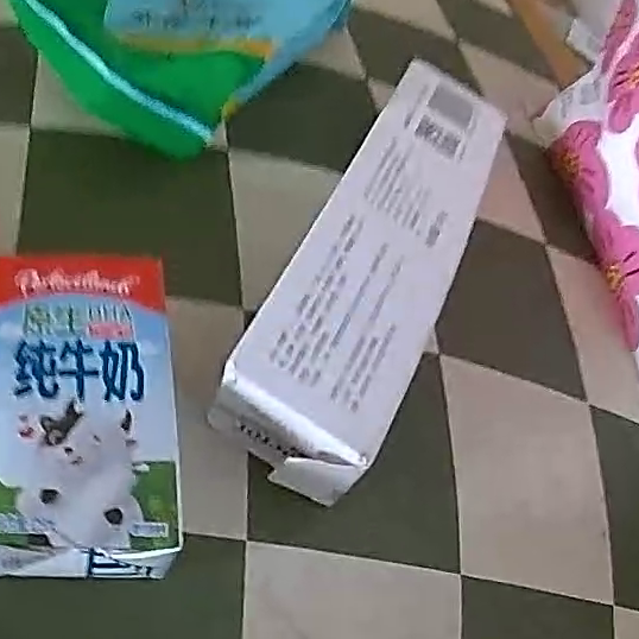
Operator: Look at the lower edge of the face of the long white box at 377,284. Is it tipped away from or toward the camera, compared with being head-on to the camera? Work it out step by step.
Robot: Normal (right, down, forward): (0.37, -0.51, -0.78)
Result: toward
